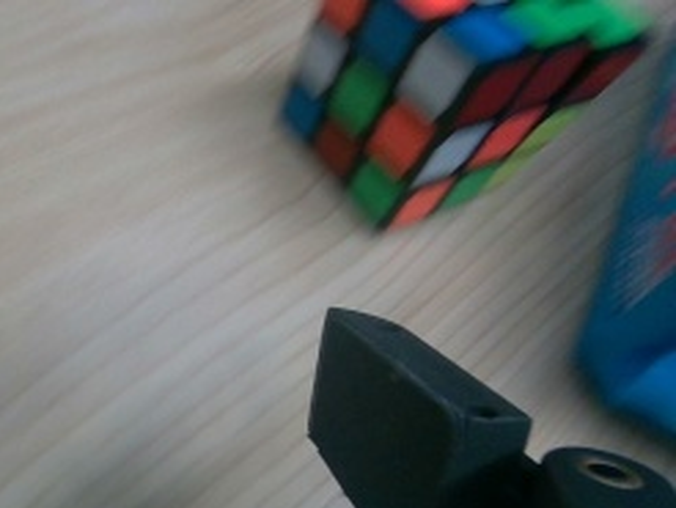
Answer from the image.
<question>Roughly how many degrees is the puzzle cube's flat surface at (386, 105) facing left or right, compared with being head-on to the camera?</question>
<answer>44° left</answer>
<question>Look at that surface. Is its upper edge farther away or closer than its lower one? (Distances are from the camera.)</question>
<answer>closer</answer>
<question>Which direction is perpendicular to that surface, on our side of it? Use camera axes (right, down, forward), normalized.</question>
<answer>(-0.73, 0.30, -0.62)</answer>
